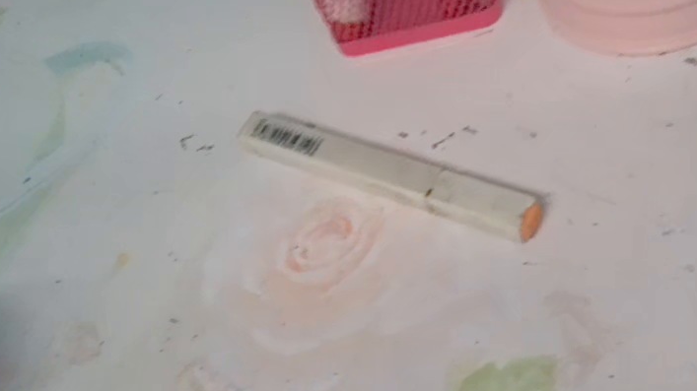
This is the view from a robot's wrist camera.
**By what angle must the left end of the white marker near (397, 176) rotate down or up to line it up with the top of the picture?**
turn it down by 18°

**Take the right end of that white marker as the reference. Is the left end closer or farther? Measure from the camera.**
farther

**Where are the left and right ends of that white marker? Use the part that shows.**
(240, 126) and (540, 223)

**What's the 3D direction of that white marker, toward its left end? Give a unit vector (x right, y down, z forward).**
x=-0.74, y=-0.23, z=0.63

